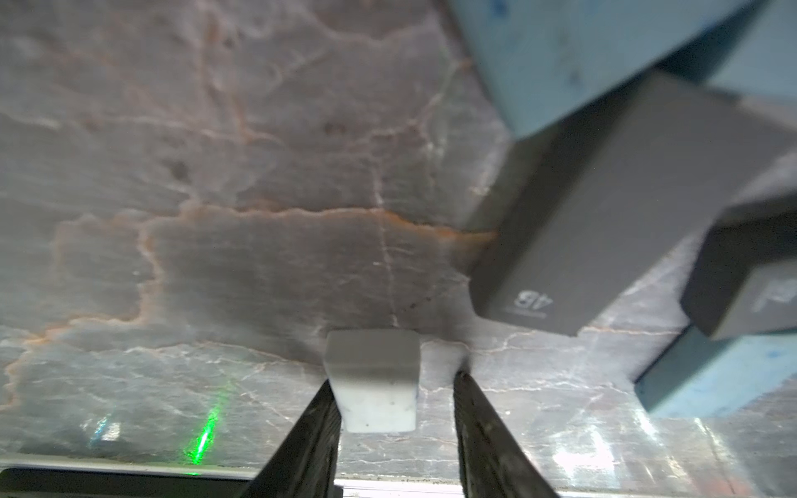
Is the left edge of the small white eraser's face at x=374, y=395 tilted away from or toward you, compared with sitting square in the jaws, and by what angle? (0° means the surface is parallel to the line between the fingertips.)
2° toward.
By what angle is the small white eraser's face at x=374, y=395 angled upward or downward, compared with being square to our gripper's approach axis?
9° down.
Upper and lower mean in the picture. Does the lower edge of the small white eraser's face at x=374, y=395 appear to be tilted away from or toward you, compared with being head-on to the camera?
Away.
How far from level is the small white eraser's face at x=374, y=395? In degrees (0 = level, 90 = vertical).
5°.
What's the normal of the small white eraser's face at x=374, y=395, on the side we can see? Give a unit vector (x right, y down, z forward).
x=0.03, y=0.61, z=-0.79
